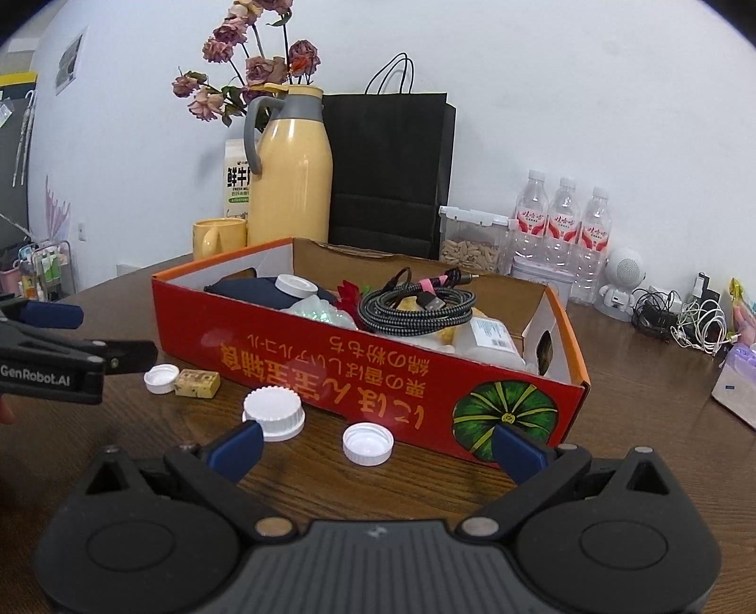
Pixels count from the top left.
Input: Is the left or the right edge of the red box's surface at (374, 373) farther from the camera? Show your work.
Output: Normal (right, down, forward): (-0.35, 0.33, -0.87)
Result: left
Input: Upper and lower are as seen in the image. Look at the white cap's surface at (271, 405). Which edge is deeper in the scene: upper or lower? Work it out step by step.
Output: Normal (right, down, forward): (0.09, -0.91, -0.40)
Result: upper
